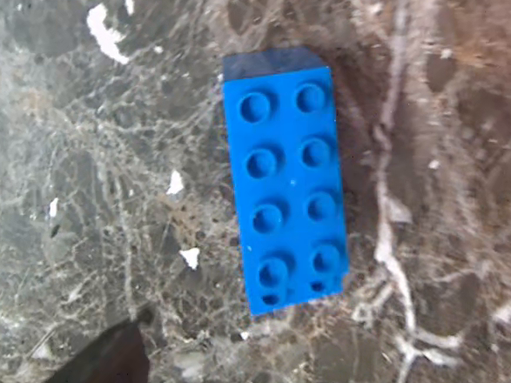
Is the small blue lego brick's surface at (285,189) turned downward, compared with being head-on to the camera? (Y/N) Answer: Y
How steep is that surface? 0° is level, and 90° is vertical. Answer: 1 degree
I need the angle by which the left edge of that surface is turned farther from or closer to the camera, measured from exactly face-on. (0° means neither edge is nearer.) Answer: closer by 8 degrees
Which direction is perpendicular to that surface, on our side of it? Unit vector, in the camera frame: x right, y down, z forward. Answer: (0.08, 0.34, -0.94)
